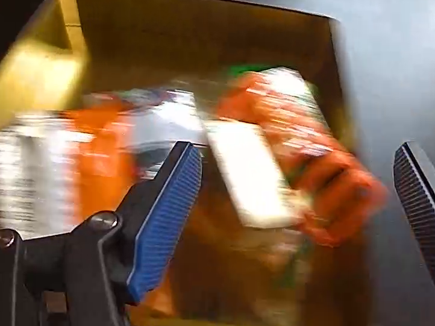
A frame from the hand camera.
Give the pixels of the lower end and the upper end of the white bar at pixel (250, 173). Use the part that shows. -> (279, 232) and (223, 113)
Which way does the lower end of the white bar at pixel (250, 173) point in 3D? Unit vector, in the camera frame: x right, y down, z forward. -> [0.33, 0.83, -0.45]
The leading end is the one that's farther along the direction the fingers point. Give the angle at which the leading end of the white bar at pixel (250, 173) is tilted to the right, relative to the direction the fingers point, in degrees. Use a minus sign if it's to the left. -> -30
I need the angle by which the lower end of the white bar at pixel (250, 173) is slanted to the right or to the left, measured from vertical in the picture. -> to the right by 25 degrees
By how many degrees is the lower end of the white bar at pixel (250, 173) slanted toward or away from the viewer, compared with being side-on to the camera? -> toward the viewer by 24 degrees
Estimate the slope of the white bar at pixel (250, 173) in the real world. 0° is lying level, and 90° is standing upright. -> 3 degrees
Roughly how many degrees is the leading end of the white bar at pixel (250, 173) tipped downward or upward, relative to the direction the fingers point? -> upward by 32 degrees
